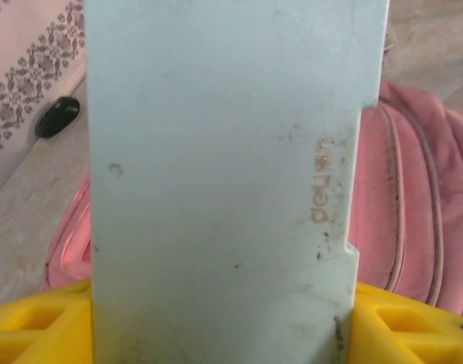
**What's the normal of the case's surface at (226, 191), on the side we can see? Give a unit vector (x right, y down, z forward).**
x=0.02, y=0.10, z=-0.99

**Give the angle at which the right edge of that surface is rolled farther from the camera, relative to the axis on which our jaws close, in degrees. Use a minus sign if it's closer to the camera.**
-2

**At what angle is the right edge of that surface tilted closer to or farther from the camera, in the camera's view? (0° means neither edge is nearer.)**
0°.

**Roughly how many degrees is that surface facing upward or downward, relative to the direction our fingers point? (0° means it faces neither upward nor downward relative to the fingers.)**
20° up.

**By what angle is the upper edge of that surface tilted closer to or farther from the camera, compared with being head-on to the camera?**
8° closer.

